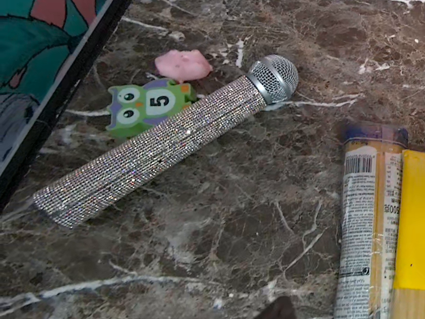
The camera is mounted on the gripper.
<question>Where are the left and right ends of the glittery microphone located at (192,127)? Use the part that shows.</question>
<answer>(48,215) and (294,65)</answer>
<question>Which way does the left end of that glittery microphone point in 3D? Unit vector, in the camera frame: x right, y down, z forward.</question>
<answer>[-0.79, 0.61, 0.05]</answer>
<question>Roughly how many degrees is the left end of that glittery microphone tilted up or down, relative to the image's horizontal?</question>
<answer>down by 31 deg</answer>
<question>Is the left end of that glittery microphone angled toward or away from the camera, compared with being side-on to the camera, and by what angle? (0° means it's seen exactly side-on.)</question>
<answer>away from the camera by 3 deg</answer>
